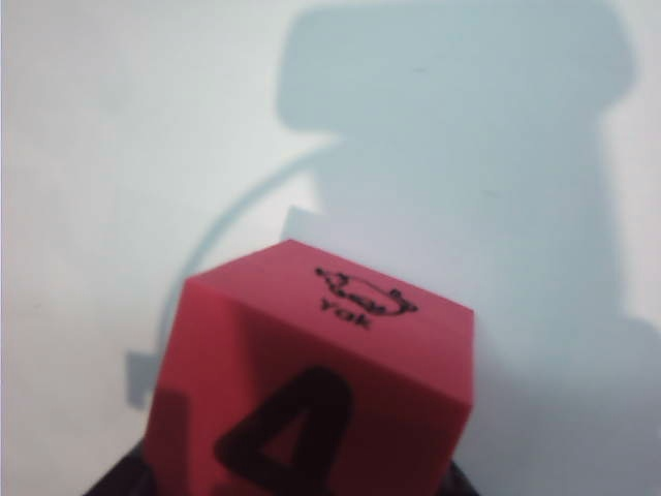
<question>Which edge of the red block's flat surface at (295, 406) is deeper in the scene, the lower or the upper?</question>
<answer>the lower edge</answer>
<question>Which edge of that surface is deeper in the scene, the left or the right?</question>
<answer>the left edge</answer>
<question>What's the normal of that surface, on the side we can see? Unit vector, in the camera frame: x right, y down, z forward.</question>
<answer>[-0.24, 0.14, -0.96]</answer>
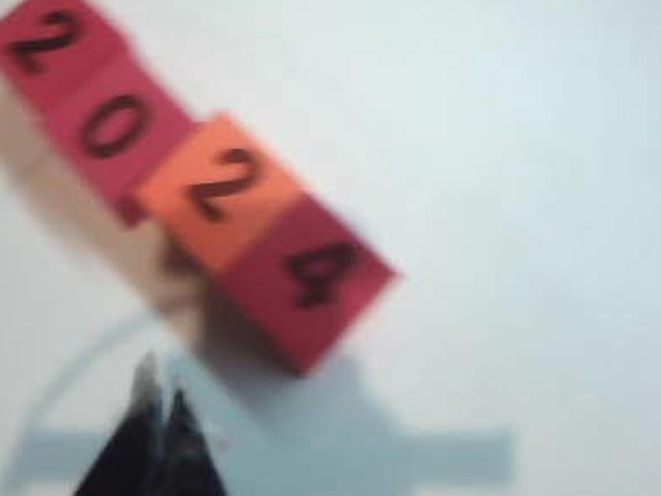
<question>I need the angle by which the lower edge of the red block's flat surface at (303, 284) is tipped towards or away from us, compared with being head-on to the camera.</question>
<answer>6° towards us</answer>
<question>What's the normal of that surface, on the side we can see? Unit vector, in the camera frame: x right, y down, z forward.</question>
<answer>[0.06, -0.15, -0.99]</answer>
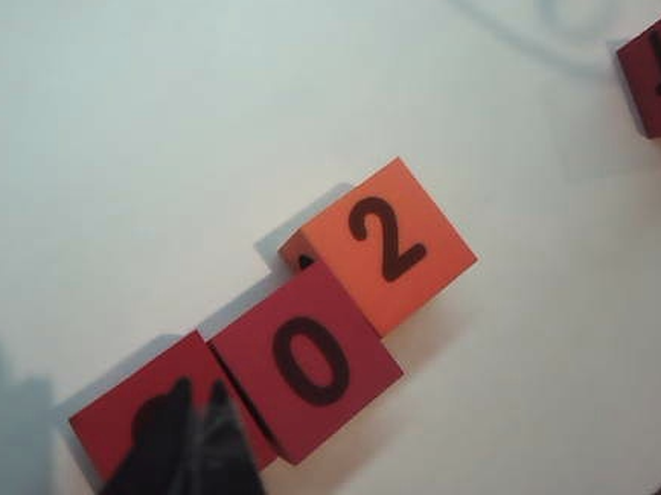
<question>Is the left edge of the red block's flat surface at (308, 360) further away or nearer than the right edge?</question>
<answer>nearer</answer>
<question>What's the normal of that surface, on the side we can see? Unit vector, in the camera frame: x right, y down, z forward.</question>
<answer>[0.22, -0.17, -0.96]</answer>
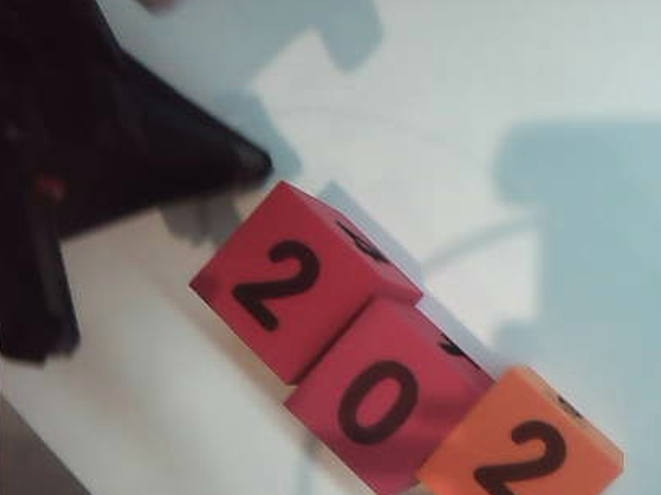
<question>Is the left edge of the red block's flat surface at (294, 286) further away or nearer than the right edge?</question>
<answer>further away</answer>
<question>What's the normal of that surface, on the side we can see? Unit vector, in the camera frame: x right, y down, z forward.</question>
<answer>[-0.39, -0.16, -0.91]</answer>
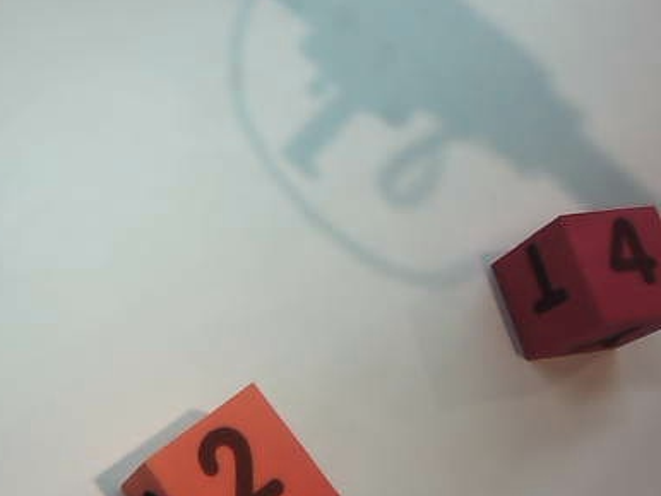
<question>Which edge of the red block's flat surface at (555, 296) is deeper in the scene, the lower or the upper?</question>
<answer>the lower edge</answer>
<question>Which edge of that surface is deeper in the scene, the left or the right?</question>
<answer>the left edge</answer>
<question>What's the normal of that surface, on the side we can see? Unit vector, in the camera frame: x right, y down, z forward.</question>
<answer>[-0.86, 0.09, -0.51]</answer>
